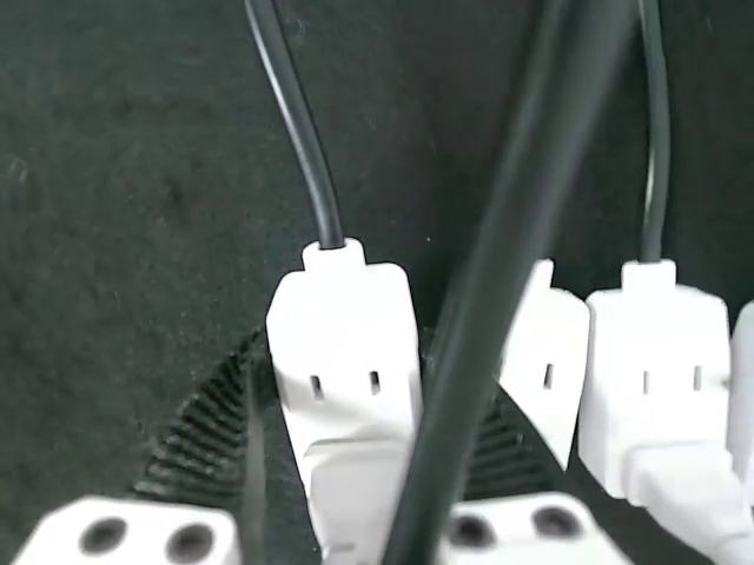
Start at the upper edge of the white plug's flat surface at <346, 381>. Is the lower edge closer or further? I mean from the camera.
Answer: Further
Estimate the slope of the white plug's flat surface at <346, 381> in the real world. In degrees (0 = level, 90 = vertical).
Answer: 4°
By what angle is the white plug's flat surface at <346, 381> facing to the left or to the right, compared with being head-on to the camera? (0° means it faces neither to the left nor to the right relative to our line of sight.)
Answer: Left by 7°
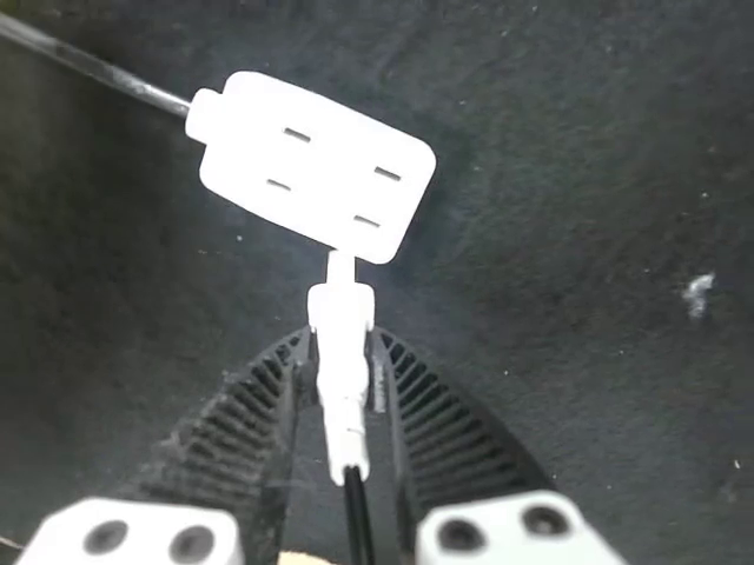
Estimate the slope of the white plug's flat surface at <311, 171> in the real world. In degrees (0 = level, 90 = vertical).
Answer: 8°
